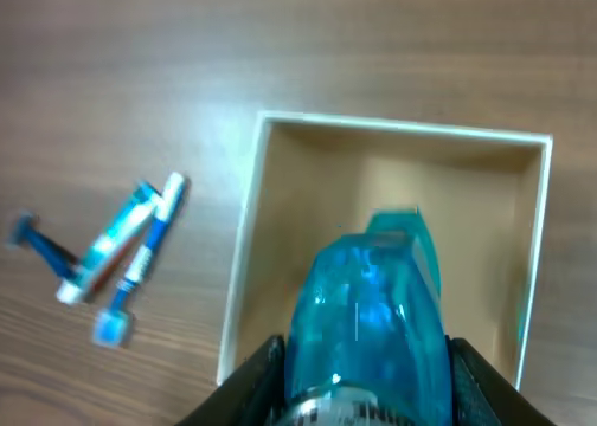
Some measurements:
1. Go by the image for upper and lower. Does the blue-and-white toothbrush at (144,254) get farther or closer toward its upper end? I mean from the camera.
closer
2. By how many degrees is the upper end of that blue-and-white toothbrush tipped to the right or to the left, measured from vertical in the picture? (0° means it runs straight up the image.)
right by 27°
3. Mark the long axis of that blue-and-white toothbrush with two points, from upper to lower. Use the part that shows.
(184,175) and (99,344)
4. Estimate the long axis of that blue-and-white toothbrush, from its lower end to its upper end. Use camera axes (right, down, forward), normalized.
[0.47, -0.86, -0.20]
